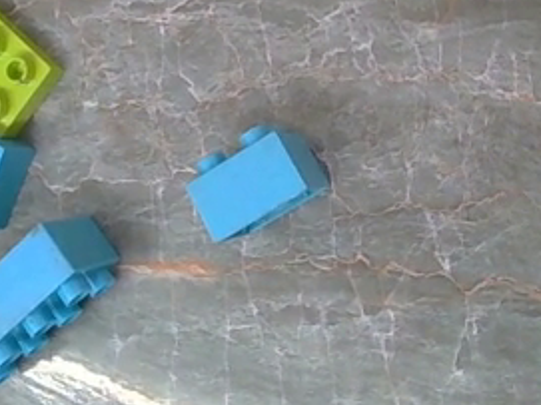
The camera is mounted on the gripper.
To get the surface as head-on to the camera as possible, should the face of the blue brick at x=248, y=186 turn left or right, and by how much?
Turn it 17° right.
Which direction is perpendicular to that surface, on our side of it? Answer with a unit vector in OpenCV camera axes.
(-0.27, 0.07, -0.96)
